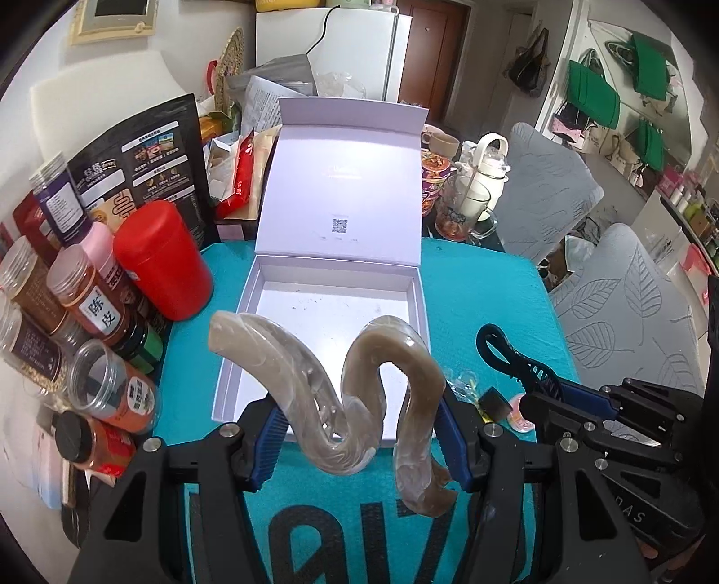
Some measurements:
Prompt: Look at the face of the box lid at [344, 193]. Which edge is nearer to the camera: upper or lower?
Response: Lower

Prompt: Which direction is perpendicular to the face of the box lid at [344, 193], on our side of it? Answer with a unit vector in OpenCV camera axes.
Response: x=0.07, y=-0.11, z=-0.99

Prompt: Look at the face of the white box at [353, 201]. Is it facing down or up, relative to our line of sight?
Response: Up

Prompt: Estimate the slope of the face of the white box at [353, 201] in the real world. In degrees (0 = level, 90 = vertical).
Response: 31°

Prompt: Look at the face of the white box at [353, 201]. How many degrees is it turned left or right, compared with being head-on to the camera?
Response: 3° right

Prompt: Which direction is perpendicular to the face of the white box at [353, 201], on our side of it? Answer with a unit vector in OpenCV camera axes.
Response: x=0.07, y=-0.10, z=-0.99

